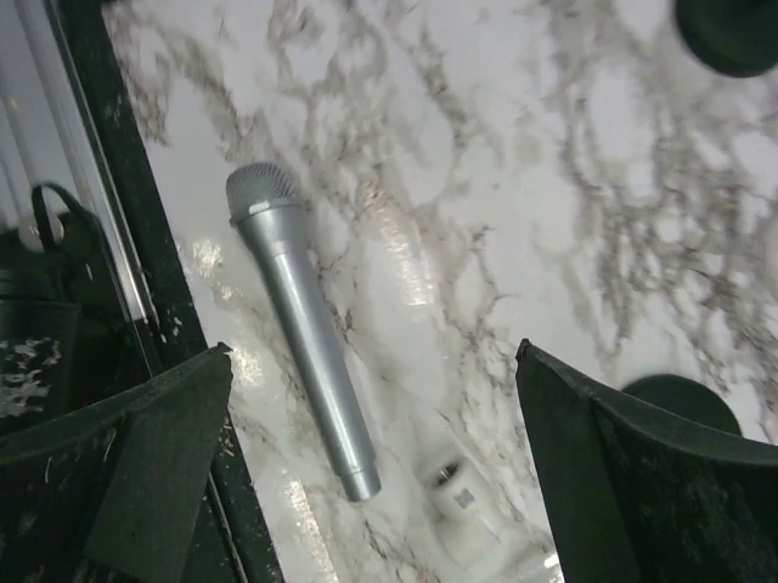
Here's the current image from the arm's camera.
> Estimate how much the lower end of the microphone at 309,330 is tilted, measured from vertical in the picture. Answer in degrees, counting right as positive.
20
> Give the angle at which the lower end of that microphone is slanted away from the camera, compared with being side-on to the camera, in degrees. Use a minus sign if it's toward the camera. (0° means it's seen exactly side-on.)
4
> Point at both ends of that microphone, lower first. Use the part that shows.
370,498 and 249,164
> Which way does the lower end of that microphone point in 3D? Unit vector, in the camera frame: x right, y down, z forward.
(0.33, 0.94, 0.05)
